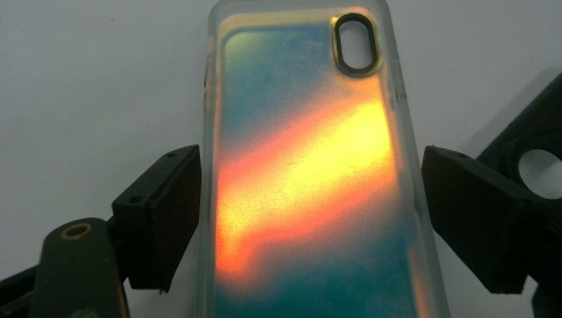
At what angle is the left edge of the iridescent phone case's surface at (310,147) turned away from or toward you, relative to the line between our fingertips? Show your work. Normal (right, down, forward): (-0.04, -0.30, -0.95)
Line between the fingertips: (1.00, 0.00, 0.00)
Result: 2° away from me.
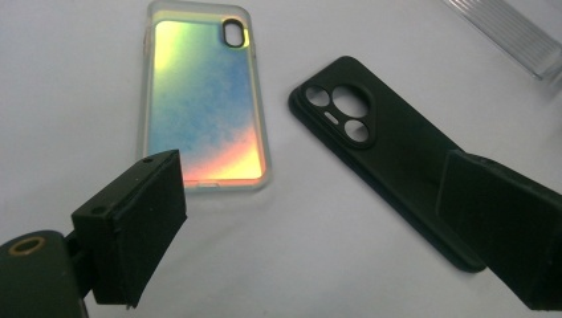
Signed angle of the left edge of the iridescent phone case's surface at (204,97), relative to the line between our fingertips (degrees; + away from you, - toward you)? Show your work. Normal (right, down, forward): (0.22, -0.44, -0.87)
Line between the fingertips: (1.00, 0.00, 0.00)
Result: -13
